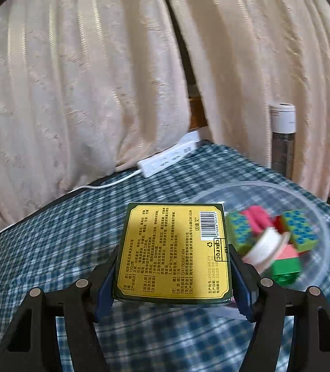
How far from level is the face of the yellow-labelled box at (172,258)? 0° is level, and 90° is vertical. 20°
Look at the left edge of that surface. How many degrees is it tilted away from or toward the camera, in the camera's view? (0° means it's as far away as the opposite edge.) 2° away from the camera
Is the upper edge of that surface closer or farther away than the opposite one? farther away
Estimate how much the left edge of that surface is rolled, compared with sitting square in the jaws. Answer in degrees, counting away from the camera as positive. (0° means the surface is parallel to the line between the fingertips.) 1
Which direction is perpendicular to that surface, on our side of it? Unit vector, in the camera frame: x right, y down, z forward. (-0.06, -0.68, -0.73)
